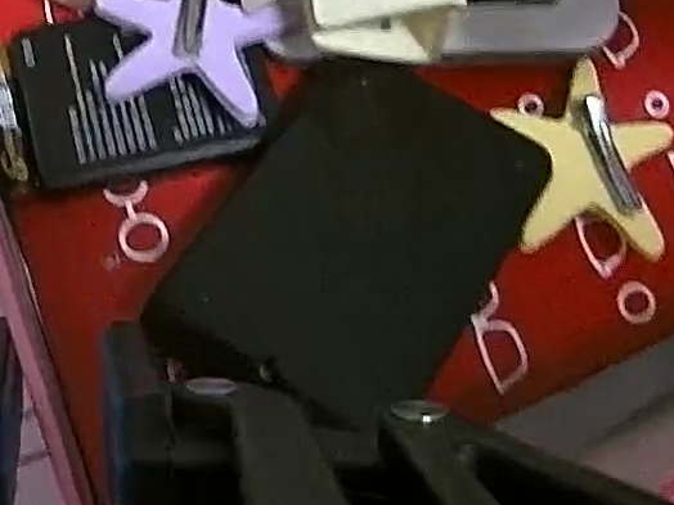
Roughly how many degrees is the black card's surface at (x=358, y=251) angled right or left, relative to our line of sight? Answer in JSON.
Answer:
{"direction": "right", "degrees": 9}
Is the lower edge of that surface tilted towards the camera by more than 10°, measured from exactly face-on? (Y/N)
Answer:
Y
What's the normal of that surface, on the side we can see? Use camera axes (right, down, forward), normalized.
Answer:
[0.12, -0.41, -0.90]
